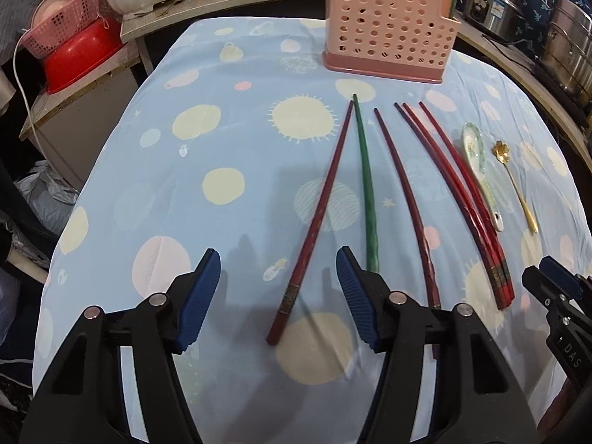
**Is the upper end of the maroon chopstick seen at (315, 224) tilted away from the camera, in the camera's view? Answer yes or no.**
Yes.

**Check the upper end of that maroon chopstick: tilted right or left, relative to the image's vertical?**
Right.

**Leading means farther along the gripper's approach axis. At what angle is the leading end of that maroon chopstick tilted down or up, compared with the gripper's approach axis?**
42 degrees up.

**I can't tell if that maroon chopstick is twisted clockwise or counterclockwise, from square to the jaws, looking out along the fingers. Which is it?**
Clockwise.

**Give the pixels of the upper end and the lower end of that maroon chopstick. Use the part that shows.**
(351, 100) and (270, 345)

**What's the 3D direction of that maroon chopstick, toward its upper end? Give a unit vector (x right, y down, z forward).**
x=0.32, y=-0.85, z=0.42

